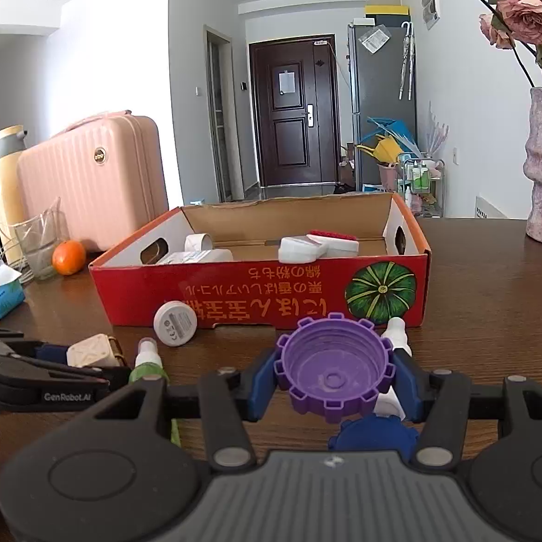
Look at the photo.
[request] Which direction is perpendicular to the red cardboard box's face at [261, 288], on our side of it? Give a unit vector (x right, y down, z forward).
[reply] x=-0.20, y=0.47, z=-0.86
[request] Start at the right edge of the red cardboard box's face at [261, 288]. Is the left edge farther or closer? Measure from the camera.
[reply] Farther.
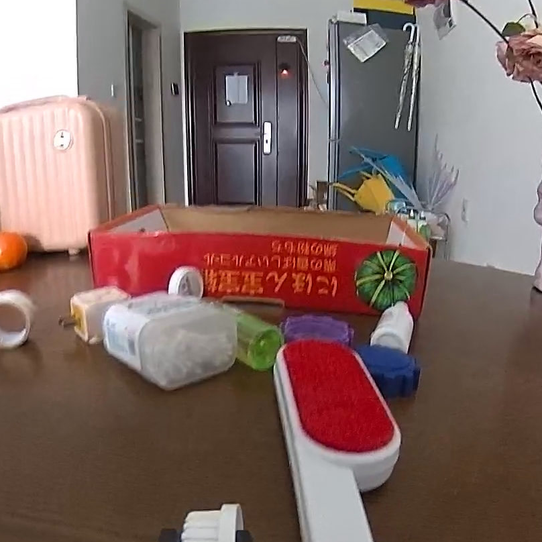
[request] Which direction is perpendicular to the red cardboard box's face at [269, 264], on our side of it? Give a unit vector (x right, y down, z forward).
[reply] x=-0.09, y=0.28, z=-0.96
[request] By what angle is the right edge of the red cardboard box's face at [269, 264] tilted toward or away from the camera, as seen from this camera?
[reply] Toward the camera by 5°.
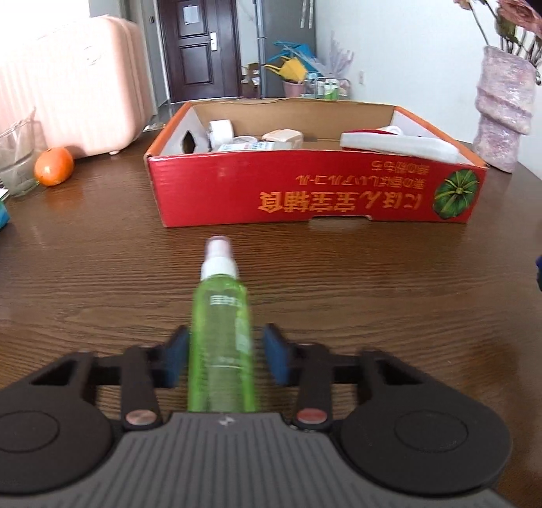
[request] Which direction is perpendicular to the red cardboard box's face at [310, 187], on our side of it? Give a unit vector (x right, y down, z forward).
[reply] x=0.08, y=0.70, z=-0.71
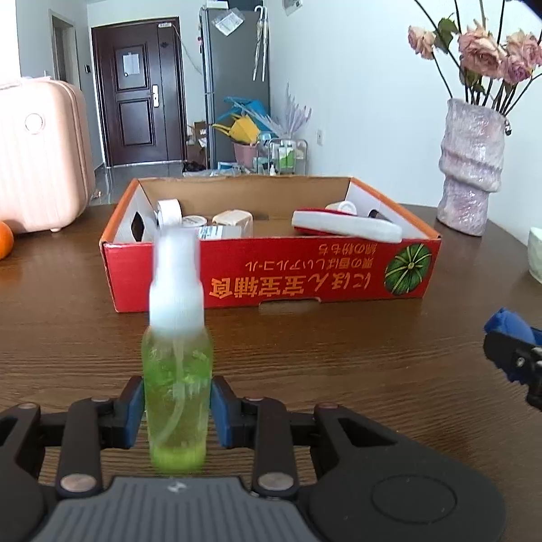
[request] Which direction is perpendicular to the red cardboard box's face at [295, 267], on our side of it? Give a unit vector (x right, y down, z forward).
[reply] x=0.22, y=0.55, z=-0.81
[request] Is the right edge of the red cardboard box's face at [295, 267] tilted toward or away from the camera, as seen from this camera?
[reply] Away from the camera.
